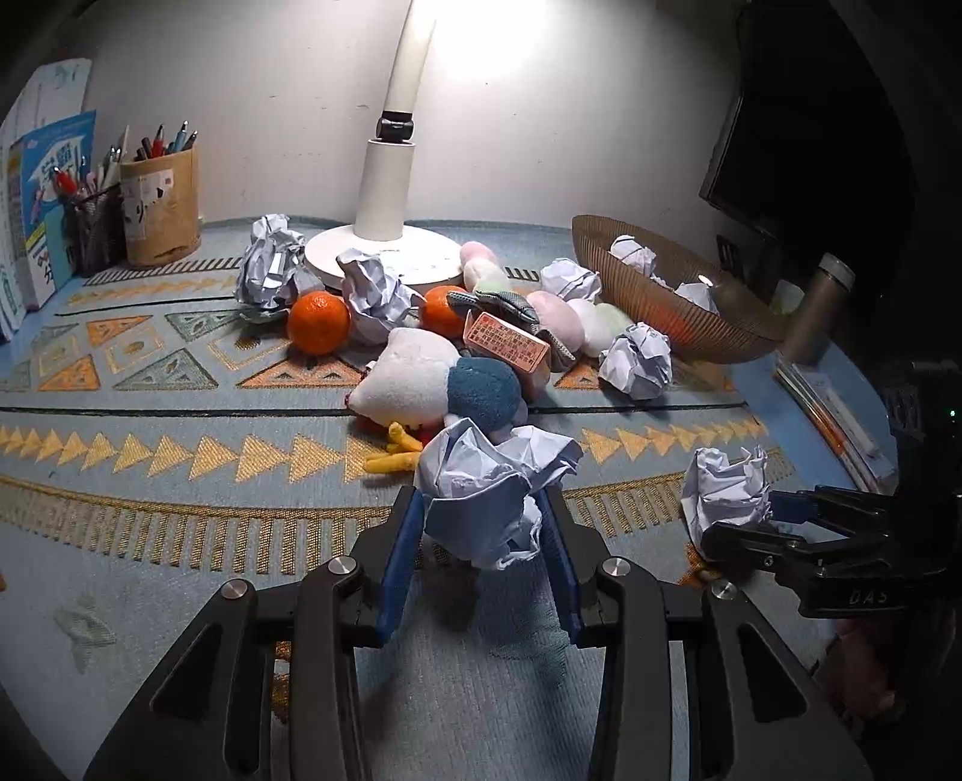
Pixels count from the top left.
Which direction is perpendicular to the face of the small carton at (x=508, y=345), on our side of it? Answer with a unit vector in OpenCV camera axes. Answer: x=-0.17, y=-0.26, z=-0.95
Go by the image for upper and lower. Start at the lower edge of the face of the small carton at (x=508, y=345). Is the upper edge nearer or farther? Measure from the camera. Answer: Farther.
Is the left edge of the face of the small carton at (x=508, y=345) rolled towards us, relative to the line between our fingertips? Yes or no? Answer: No.
